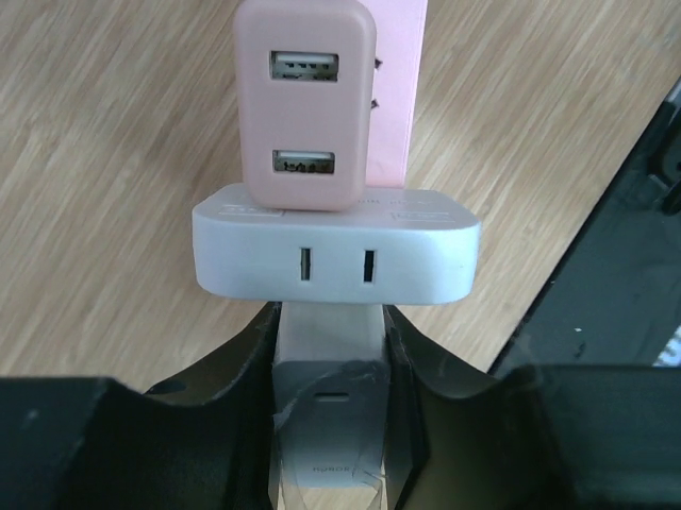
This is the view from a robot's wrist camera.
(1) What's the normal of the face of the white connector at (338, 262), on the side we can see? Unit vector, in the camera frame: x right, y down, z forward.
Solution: x=0.01, y=0.30, z=-0.95
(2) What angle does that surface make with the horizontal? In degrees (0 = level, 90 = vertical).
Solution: 14 degrees
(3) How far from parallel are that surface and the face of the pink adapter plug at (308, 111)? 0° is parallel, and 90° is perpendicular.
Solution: 10 degrees
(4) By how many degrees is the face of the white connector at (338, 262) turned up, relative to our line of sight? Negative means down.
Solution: -19
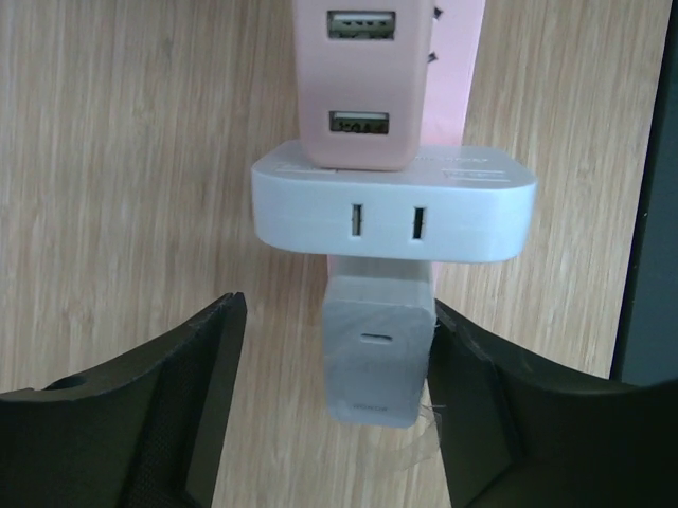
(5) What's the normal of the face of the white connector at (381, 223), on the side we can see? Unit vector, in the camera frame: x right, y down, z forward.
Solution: x=-0.13, y=0.36, z=-0.93
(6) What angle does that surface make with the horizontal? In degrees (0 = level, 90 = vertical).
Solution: 19 degrees
